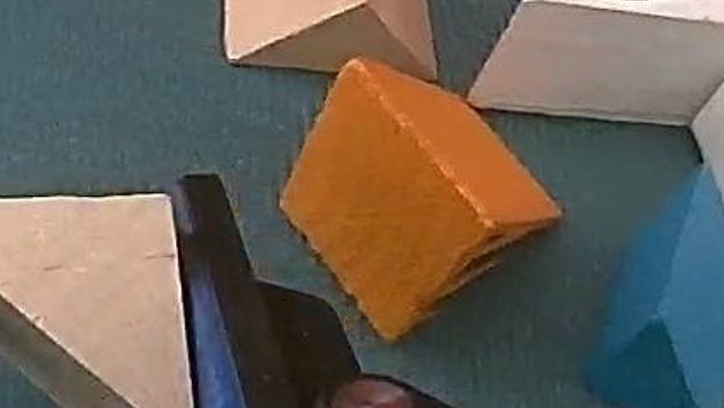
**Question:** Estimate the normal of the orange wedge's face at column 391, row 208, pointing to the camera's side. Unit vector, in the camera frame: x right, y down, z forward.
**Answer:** (-0.71, 0.45, -0.54)

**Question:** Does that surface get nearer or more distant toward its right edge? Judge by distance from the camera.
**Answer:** nearer

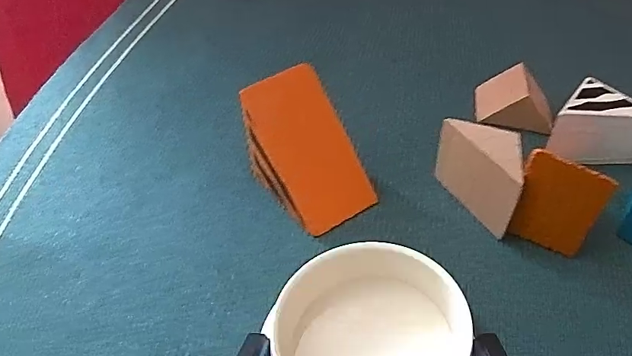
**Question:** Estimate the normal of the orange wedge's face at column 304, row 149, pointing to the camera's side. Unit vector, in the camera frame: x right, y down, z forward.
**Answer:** (0.29, -0.07, -0.96)

